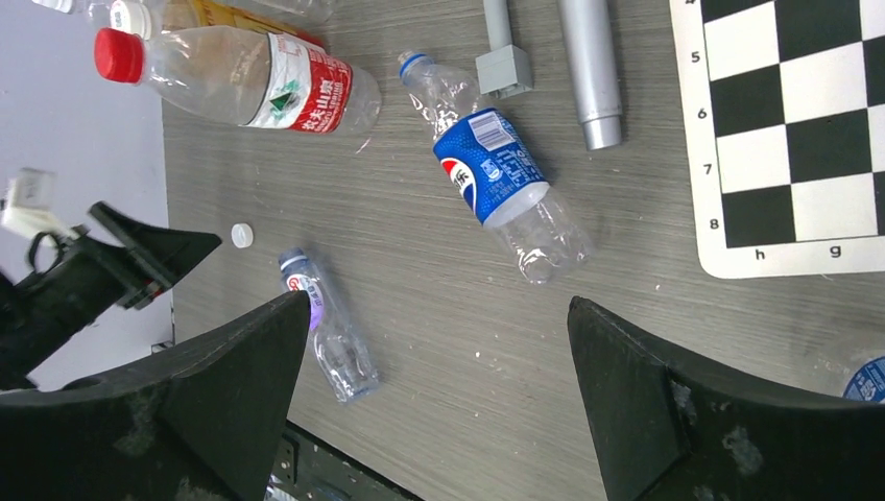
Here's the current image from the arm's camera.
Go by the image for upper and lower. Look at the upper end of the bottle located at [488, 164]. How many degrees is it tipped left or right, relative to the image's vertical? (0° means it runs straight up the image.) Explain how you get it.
Ends: upper [408, 48]; lower [563, 274]
Result: 34 degrees left.
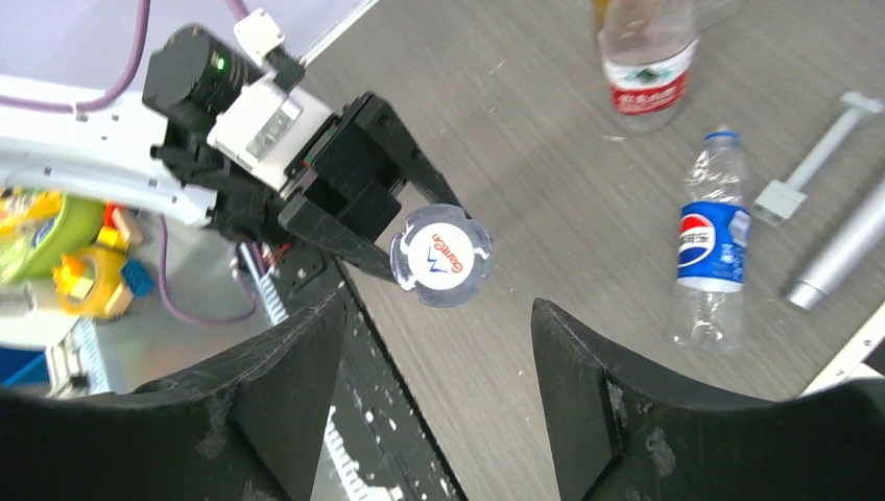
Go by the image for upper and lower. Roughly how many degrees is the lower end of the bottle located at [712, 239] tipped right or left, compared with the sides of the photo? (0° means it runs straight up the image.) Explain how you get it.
Ends: lower [700, 348]; upper [724, 126]
Result: 6 degrees left.
